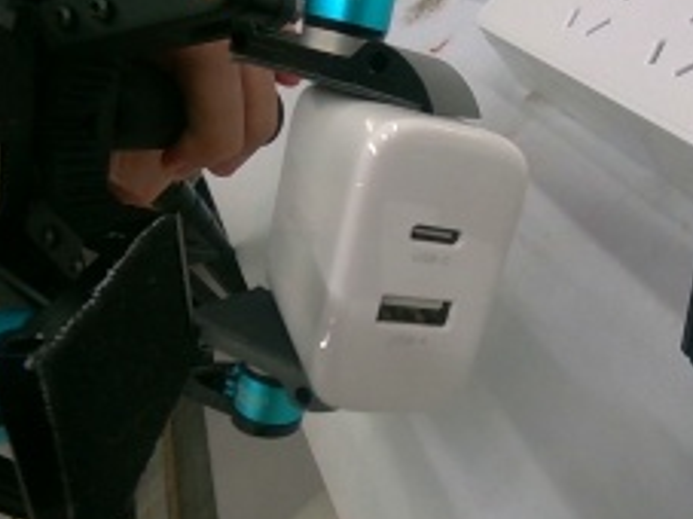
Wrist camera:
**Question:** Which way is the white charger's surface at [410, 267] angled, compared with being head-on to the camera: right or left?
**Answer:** right

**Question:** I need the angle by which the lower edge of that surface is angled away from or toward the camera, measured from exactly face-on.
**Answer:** 22 degrees away from the camera

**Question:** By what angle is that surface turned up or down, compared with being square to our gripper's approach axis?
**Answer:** 5 degrees down

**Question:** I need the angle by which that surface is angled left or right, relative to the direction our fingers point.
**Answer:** 11 degrees right

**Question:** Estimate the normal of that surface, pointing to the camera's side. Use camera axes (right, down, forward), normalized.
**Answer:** [0.14, 0.35, -0.93]

